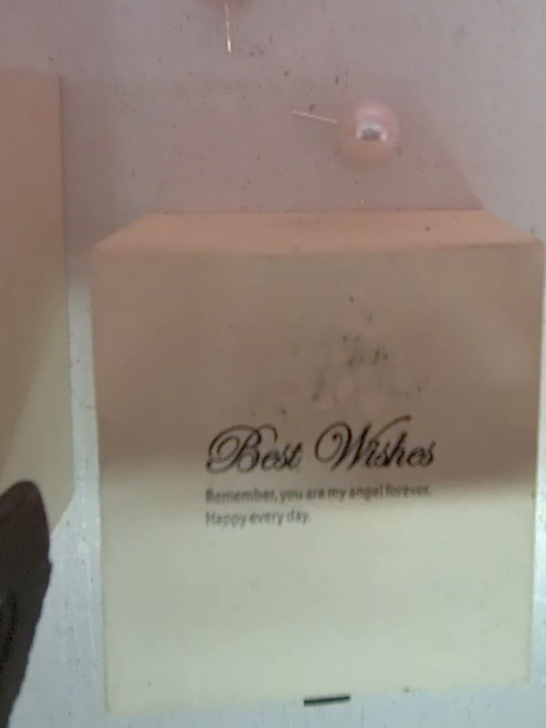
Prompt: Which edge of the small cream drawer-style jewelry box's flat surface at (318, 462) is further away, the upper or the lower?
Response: The lower edge.

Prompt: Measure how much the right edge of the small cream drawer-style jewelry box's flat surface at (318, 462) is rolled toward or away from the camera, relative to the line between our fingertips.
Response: Away from the camera by 6°.

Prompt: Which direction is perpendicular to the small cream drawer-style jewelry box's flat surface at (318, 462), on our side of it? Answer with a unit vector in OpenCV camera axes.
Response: [0.00, 0.38, -0.93]

